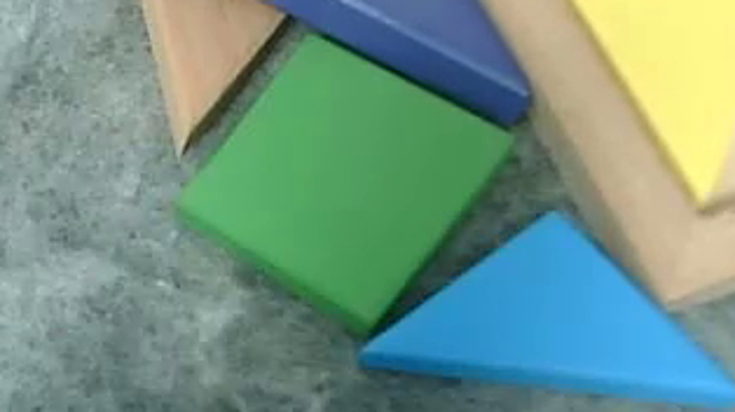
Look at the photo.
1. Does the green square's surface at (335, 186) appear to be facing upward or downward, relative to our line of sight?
Upward
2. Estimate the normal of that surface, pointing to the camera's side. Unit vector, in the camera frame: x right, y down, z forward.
(0.11, -0.35, -0.93)
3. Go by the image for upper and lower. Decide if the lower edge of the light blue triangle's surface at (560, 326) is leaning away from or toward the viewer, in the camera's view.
Toward the viewer
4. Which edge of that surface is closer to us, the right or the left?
The left edge
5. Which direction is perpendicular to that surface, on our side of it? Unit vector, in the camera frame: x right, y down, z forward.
(0.15, -0.35, -0.92)
